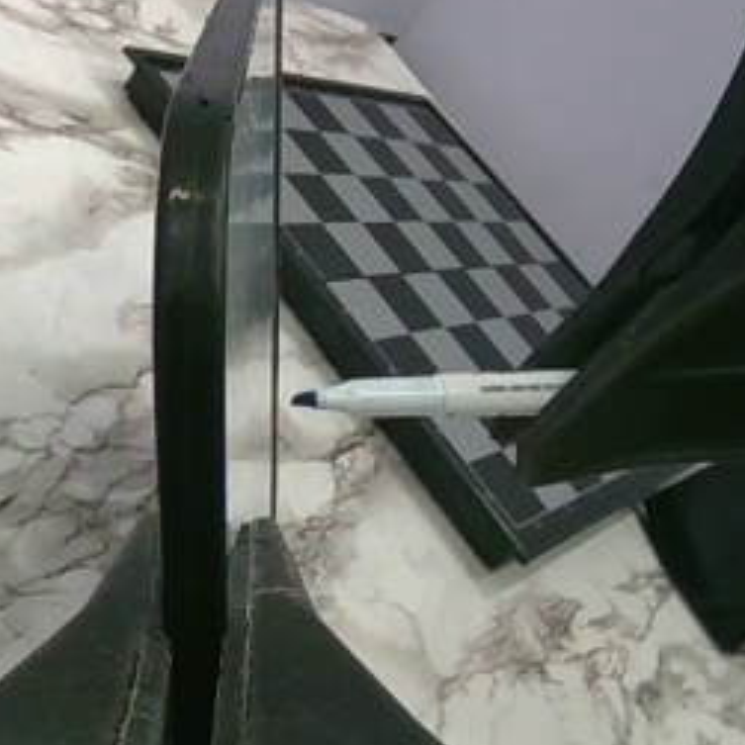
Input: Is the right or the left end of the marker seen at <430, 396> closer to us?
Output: left
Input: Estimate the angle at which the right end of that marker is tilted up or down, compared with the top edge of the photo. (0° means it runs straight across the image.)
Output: 1 degree up
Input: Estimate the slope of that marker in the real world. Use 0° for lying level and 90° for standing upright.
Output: 25 degrees
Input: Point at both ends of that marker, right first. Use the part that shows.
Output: <572, 393> and <292, 399>
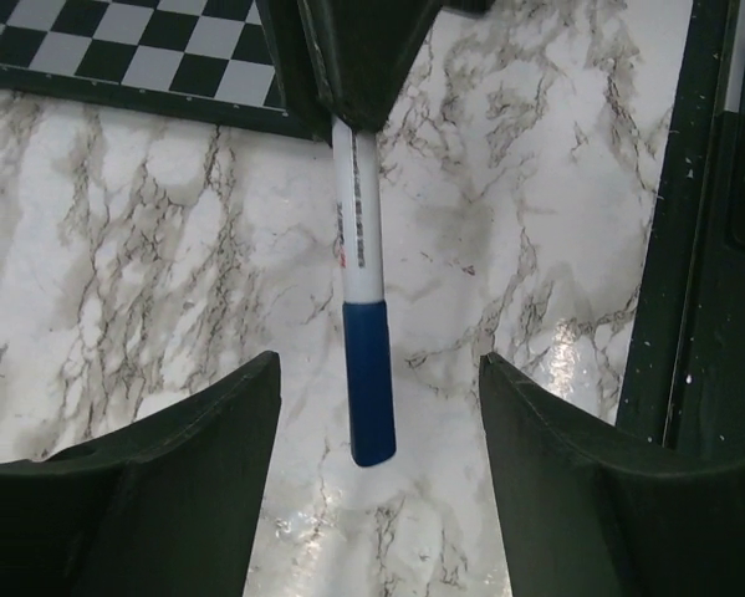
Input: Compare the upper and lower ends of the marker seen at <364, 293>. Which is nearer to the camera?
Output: upper
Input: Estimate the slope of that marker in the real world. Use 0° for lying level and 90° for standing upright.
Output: 27 degrees
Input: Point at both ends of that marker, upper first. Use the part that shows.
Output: <356, 119> and <373, 465>
